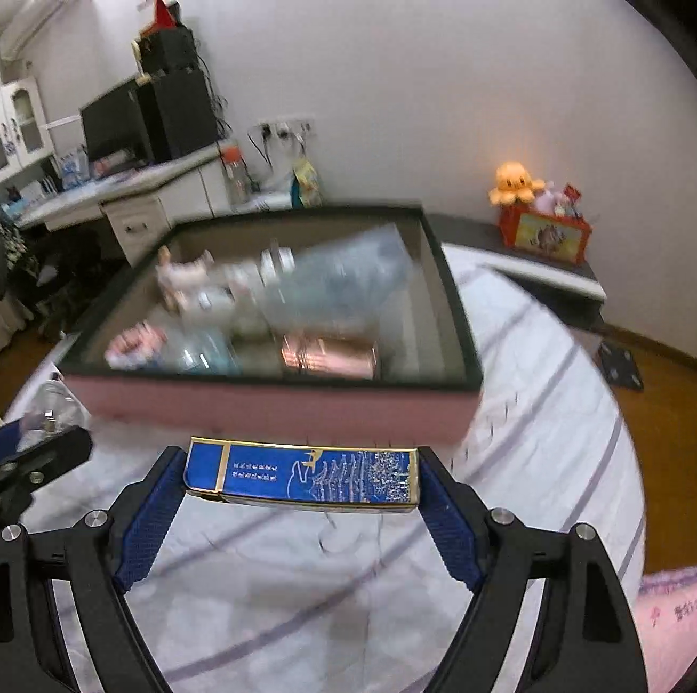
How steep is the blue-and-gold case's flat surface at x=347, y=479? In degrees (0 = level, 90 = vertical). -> 8 deg
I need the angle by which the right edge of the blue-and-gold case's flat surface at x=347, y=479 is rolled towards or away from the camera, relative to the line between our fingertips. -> Towards the camera by 9 deg
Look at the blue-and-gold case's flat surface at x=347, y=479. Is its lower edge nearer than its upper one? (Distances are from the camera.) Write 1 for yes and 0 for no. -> 1
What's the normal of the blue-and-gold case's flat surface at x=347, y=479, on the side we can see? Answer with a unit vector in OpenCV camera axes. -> [-0.02, -0.60, -0.80]
